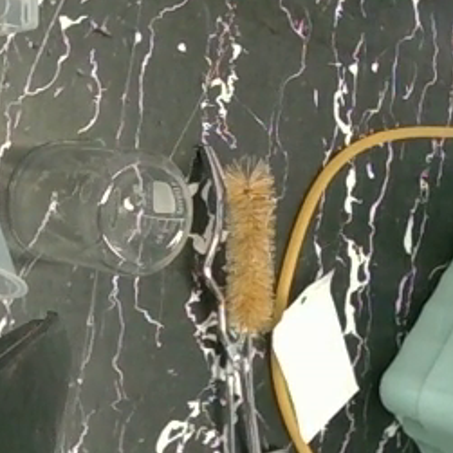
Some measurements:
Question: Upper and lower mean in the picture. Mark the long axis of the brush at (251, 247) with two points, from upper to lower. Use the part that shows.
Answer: (250, 159) and (251, 334)

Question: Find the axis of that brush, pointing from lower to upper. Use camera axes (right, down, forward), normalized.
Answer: x=-0.02, y=-0.96, z=-0.28

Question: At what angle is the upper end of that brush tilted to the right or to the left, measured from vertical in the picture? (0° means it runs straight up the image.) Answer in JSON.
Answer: {"direction": "left", "degrees": 1}

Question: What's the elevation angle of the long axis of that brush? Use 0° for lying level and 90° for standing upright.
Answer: 7 degrees.

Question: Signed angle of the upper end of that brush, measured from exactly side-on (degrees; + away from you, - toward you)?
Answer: -18

